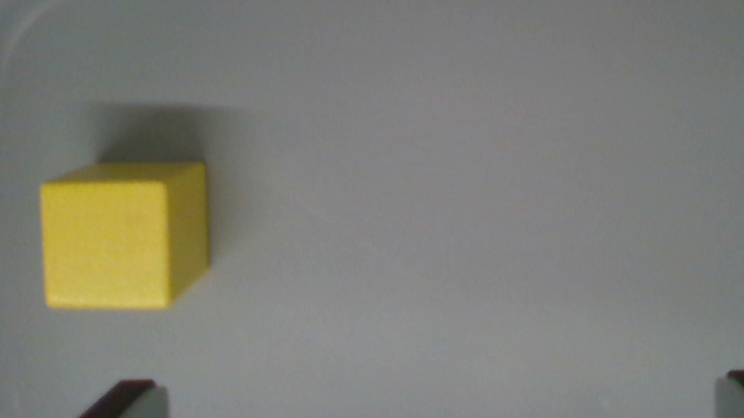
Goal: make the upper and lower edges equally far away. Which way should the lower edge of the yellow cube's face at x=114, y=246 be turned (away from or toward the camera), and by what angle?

Turn it toward the camera by 14 degrees

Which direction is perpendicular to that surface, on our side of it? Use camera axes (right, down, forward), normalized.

x=-0.07, y=0.20, z=-0.98

